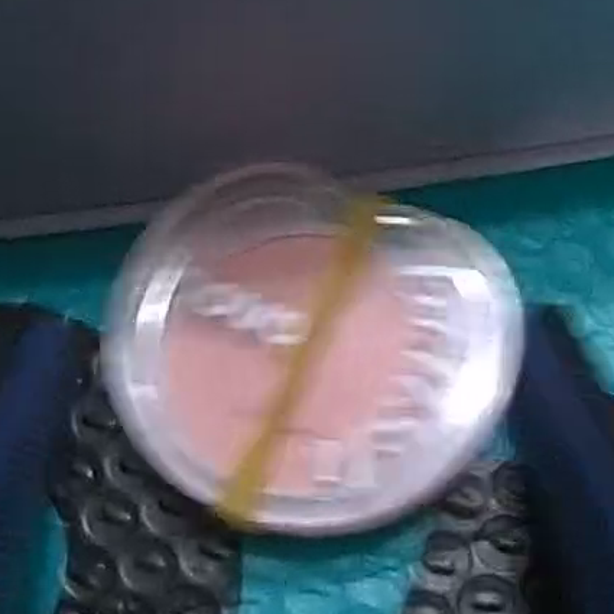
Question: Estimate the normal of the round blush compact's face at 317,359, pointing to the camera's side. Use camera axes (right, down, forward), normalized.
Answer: [-0.11, -0.28, -0.95]

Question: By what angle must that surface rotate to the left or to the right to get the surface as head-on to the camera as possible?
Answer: turn it to the right by 6 degrees

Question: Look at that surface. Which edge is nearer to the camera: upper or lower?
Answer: the lower edge

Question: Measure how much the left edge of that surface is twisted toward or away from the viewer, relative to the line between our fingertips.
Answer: away from the viewer by 7 degrees

